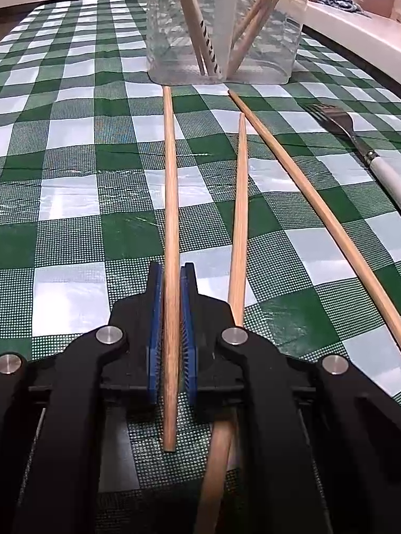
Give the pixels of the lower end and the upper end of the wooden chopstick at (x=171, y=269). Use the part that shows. (x=172, y=450) and (x=170, y=85)
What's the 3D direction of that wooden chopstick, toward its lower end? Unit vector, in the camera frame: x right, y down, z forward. [0.06, 0.83, -0.55]
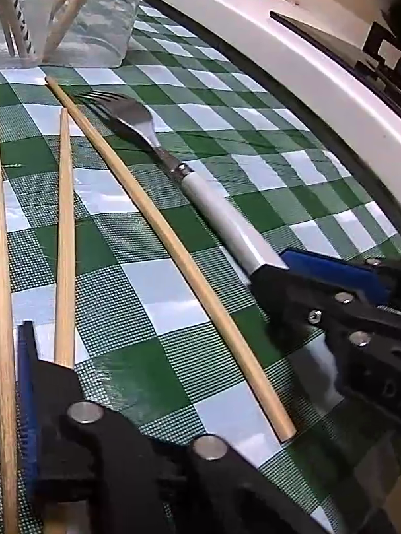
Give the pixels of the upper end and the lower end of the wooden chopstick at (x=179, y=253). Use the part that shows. (x=45, y=78) and (x=288, y=439)
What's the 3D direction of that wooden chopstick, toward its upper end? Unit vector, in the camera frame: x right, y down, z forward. [-0.54, -0.77, 0.34]
